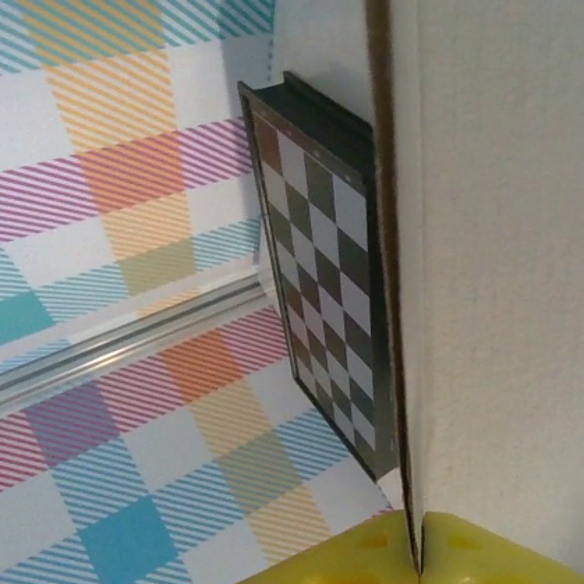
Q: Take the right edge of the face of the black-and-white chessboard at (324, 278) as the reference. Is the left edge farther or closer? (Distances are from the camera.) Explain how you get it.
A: Normal (right, down, forward): [-0.88, 0.38, -0.30]
Result: Farther.
